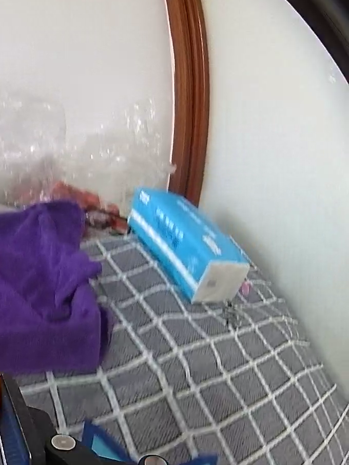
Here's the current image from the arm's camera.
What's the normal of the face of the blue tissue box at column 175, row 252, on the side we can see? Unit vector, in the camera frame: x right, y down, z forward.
x=-0.74, y=-0.02, z=-0.67
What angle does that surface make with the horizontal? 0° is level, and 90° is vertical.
85°
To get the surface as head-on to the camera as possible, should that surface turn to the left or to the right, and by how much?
turn it right by 47°
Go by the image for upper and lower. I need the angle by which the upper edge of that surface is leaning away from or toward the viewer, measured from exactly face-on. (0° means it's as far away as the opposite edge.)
0°
